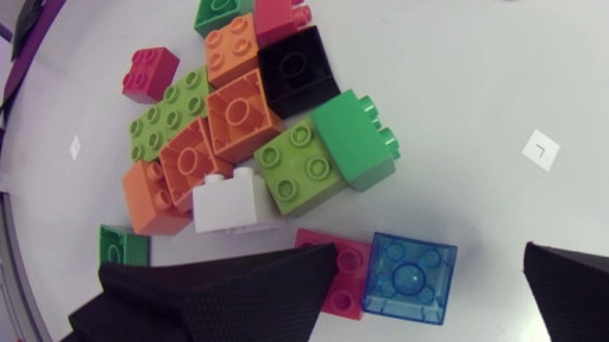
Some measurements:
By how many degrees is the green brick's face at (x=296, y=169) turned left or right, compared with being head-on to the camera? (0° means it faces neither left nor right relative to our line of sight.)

Left by 21°

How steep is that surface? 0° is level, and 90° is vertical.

1°

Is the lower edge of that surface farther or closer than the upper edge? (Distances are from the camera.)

Closer

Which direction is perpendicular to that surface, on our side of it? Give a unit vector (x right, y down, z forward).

[-0.33, -0.20, -0.92]

